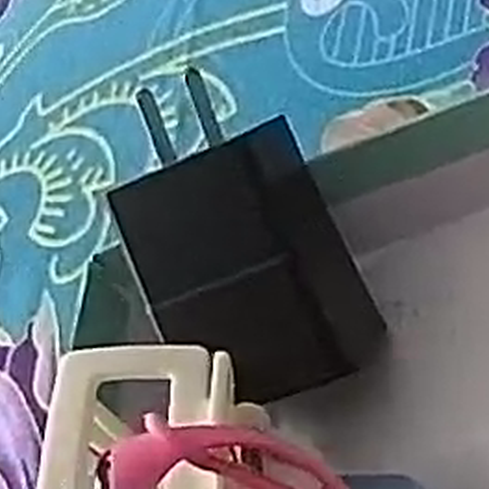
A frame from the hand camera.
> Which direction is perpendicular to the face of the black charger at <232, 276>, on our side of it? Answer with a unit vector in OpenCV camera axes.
(-0.40, 0.18, -0.90)
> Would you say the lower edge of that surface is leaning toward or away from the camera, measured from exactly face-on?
Away from the camera
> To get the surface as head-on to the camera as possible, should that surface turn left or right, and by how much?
Turn it right by 25 degrees
